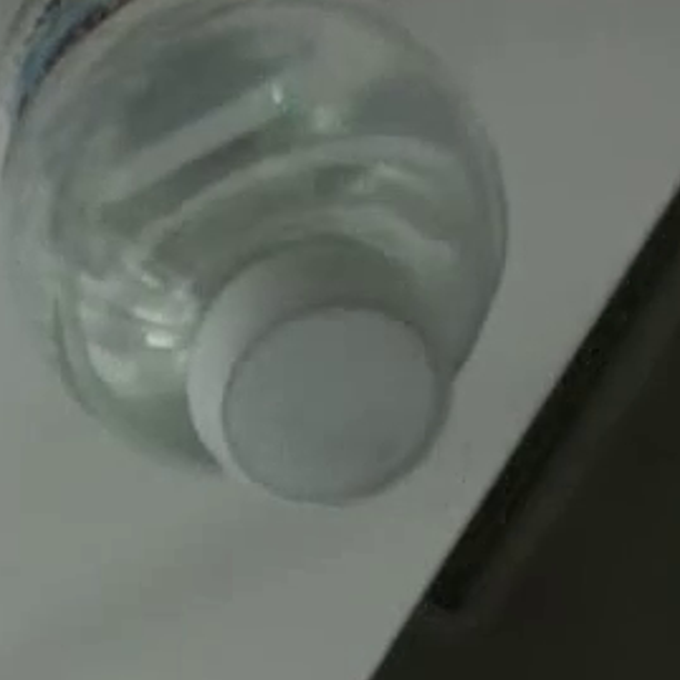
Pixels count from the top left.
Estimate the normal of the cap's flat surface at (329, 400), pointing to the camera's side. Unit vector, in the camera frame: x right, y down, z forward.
[0.19, 0.37, -0.91]
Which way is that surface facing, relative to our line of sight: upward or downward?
down
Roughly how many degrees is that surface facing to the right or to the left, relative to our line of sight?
right by 12 degrees
